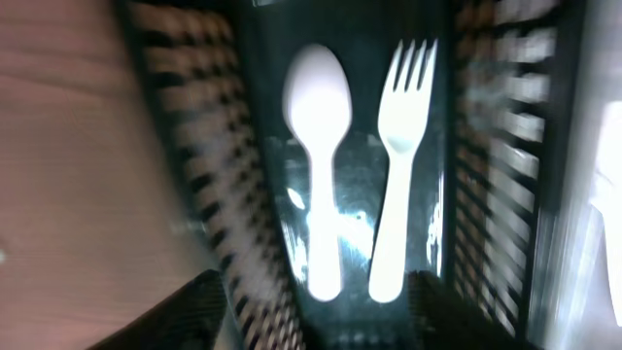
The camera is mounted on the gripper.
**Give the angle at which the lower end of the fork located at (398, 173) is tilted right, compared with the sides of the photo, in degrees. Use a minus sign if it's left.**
-6

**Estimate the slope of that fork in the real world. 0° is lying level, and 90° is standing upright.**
1 deg

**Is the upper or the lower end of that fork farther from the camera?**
Lower

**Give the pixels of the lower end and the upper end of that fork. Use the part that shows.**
(383, 303) and (413, 40)

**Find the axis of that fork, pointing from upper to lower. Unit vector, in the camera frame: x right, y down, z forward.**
[0.01, 0.92, 0.40]

